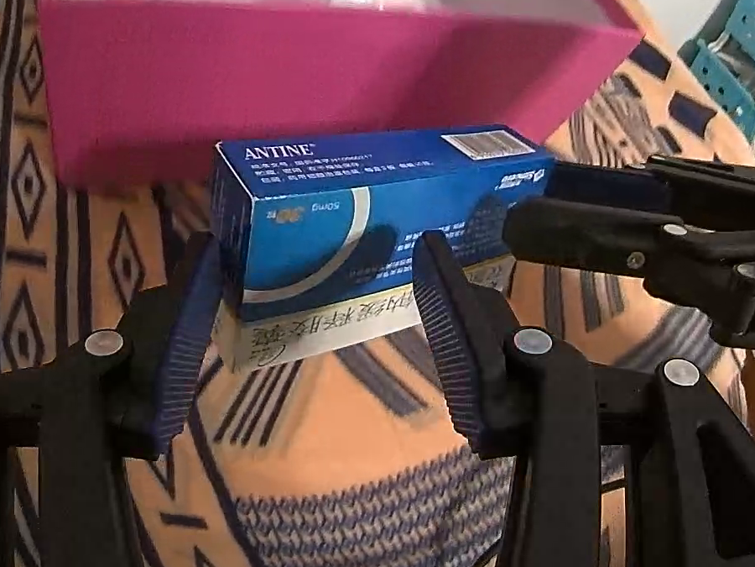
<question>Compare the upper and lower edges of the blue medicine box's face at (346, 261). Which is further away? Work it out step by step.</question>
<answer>Normal (right, down, forward): x=0.50, y=0.62, z=-0.60
Result: Lower.</answer>
